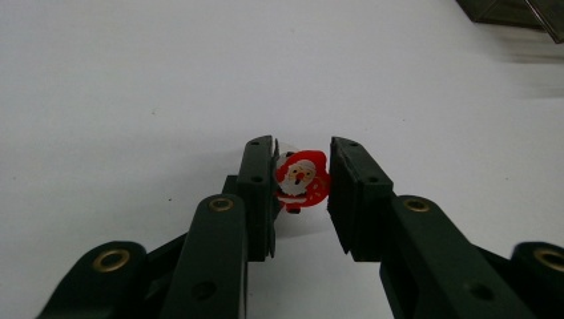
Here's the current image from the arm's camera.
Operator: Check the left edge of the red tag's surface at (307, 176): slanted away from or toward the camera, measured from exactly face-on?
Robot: toward the camera
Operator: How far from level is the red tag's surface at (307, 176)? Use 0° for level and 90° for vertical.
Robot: 43°
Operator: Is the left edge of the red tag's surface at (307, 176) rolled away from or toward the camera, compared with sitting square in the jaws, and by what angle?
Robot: 6° toward the camera
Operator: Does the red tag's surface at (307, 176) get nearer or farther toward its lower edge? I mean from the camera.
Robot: farther
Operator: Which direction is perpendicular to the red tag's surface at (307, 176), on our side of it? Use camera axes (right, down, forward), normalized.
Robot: x=0.11, y=0.23, z=-0.97
